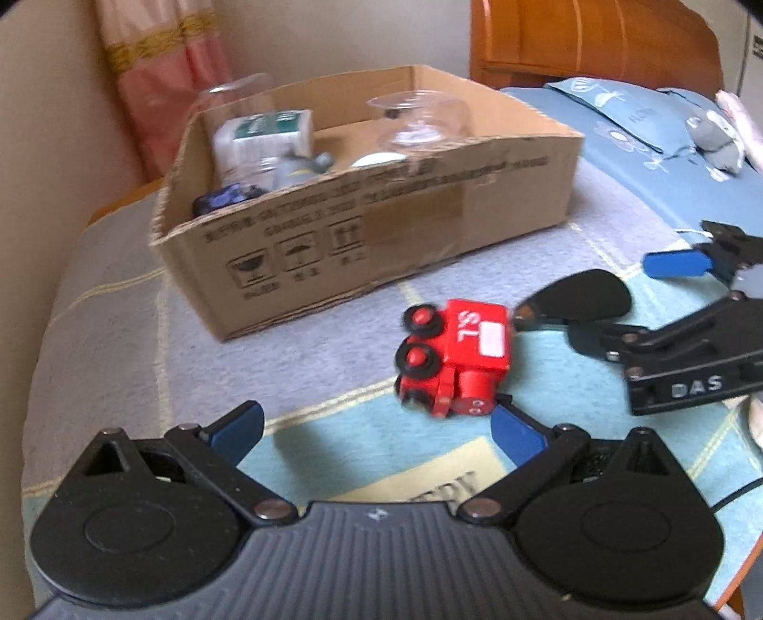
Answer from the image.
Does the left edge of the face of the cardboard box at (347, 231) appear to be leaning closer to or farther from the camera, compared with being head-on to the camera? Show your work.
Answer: Normal (right, down, forward): [0.39, 0.69, -0.61]
Result: closer to the camera
